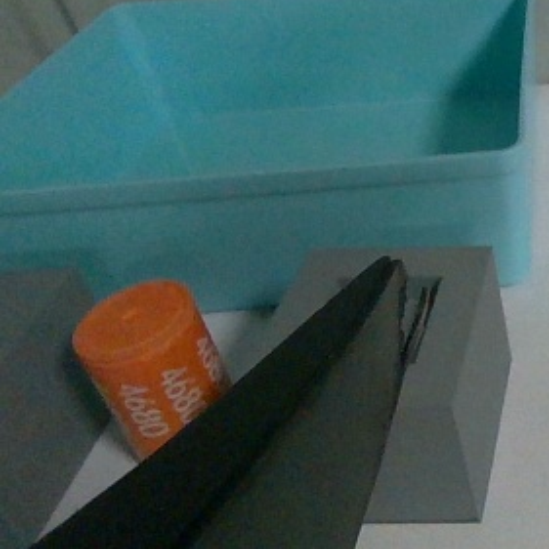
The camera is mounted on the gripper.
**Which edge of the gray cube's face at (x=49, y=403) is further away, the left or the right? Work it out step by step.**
Normal (right, down, forward): x=0.91, y=0.02, z=-0.41
Result: right

